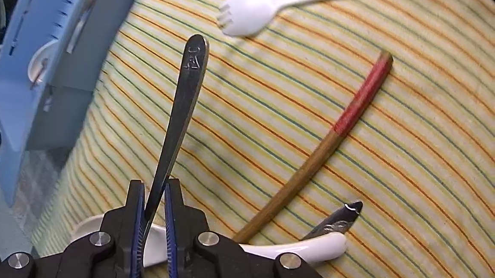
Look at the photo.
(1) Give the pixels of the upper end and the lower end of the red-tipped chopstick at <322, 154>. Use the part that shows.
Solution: <389, 53> and <236, 242>
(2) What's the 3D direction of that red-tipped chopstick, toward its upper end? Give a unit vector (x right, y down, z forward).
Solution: [0.62, -0.76, -0.21]
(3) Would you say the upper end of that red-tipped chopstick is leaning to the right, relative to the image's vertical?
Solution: Yes
